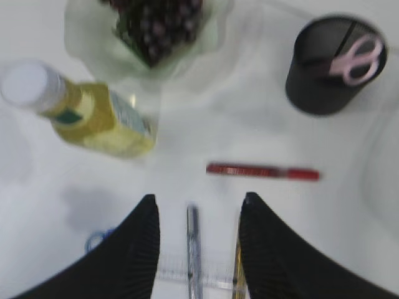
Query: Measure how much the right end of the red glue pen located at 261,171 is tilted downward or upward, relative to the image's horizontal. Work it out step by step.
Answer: Ends: right 321,175; left 206,167
Result: 4 deg down
